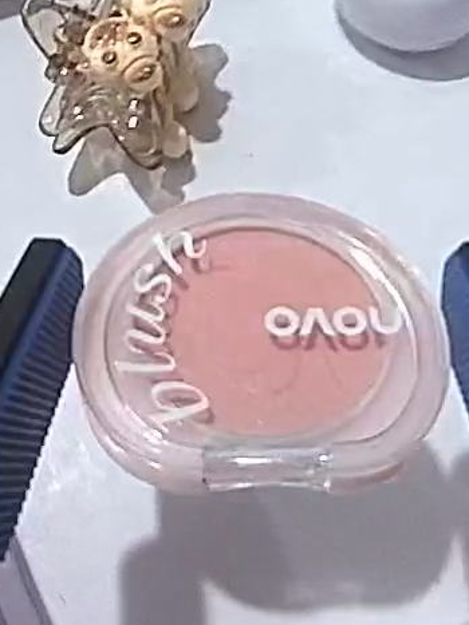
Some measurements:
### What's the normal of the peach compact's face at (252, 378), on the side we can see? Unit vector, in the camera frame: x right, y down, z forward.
x=0.09, y=-0.44, z=-0.89

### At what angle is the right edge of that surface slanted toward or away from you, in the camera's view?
away by 7 degrees

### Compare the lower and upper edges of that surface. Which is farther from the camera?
upper

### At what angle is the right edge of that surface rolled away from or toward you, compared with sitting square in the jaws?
away by 6 degrees

